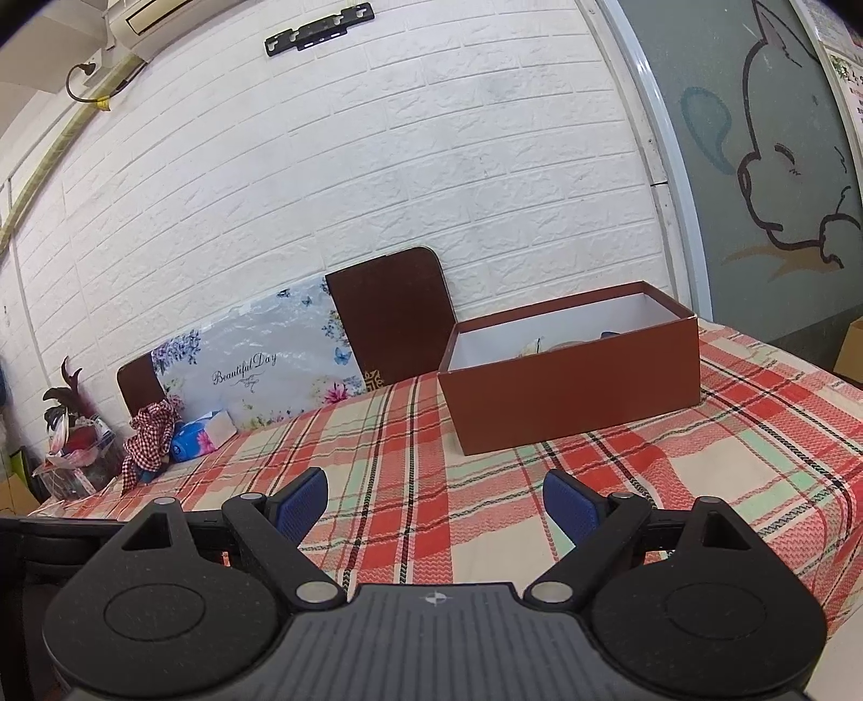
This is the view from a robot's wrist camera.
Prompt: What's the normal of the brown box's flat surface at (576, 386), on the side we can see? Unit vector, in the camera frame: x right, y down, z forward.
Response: [-0.16, 0.38, -0.91]

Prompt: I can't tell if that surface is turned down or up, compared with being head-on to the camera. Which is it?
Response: Down

